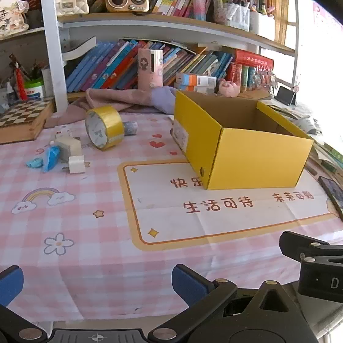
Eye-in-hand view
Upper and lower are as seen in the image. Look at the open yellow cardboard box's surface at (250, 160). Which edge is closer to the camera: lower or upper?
the upper edge

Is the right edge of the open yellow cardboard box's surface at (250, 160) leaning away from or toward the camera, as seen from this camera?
away from the camera

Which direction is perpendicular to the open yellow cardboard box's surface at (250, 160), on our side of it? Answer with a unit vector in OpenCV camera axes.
x=0.26, y=0.58, z=-0.77

